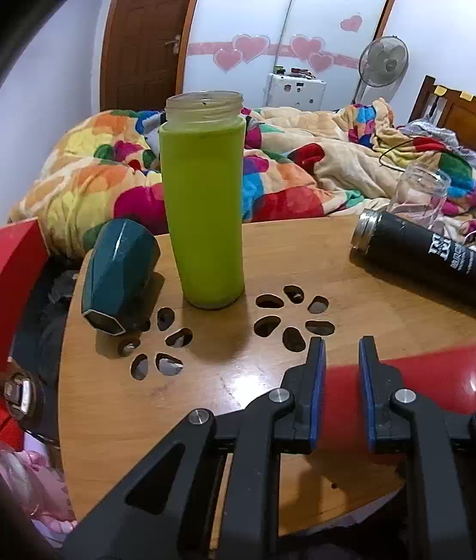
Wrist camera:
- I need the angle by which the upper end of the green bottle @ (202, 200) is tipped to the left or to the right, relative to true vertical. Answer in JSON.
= {"direction": "none", "degrees": 0}
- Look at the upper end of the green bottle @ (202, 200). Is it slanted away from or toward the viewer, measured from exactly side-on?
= toward
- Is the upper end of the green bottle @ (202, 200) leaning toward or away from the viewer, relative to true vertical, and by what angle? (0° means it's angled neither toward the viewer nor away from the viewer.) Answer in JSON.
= {"direction": "away", "degrees": 1}
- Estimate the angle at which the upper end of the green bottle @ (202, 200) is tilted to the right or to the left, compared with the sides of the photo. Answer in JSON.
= {"direction": "left", "degrees": 4}
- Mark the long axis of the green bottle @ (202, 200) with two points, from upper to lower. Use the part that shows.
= (203, 91) and (217, 308)
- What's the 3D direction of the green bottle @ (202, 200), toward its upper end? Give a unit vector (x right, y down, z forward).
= x=-0.06, y=-0.70, z=-0.71
